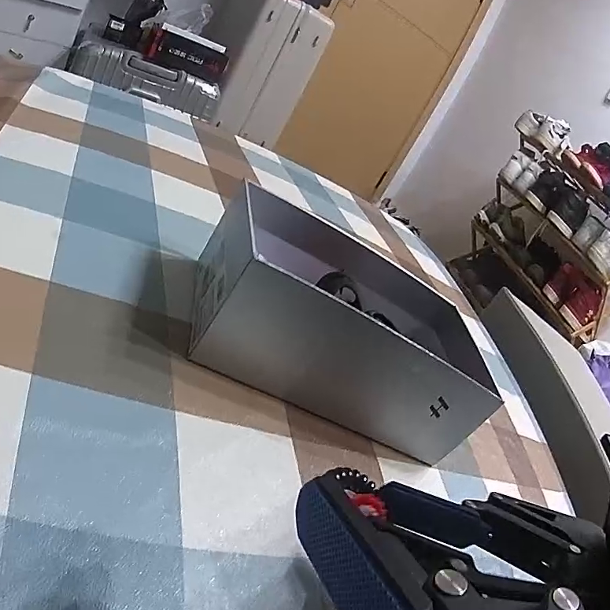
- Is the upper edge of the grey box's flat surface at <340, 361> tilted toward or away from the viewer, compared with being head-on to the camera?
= Toward.
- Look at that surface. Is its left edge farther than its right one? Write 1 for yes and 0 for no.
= 0
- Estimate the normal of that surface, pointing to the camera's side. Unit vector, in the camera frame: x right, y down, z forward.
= (0.13, 0.56, -0.82)
